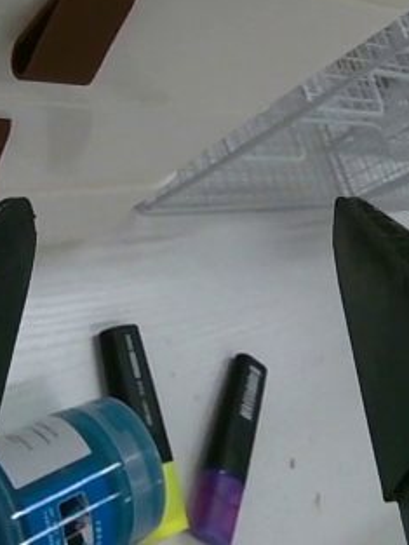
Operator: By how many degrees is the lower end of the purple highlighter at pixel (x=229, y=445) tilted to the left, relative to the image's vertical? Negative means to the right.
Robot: 13
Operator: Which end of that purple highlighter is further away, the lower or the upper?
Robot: upper
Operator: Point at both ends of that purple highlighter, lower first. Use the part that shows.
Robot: (x=206, y=543) and (x=251, y=356)
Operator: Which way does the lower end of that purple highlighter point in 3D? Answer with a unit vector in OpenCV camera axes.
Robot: x=-0.26, y=0.79, z=-0.56
